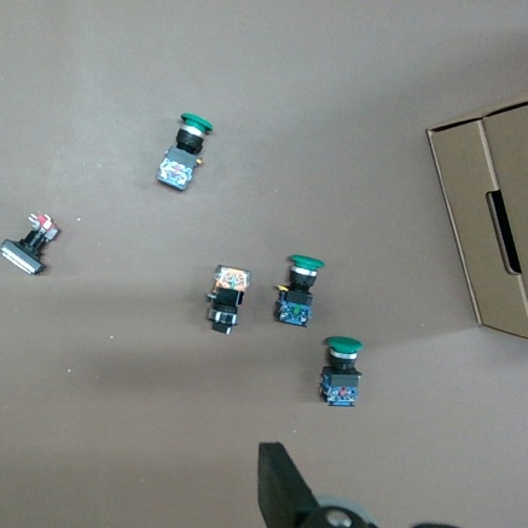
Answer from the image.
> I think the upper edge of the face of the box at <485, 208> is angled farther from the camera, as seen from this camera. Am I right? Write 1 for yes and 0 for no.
0
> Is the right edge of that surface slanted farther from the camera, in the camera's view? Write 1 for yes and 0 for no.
0
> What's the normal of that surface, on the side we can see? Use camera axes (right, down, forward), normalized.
[-0.92, 0.33, -0.21]
